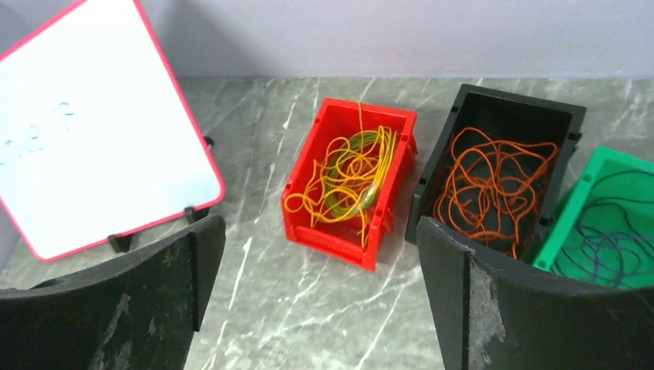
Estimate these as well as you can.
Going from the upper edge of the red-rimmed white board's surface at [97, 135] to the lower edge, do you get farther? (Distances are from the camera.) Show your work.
Normal (right, down, forward): (-0.24, 0.31, -0.92)
Result: Yes
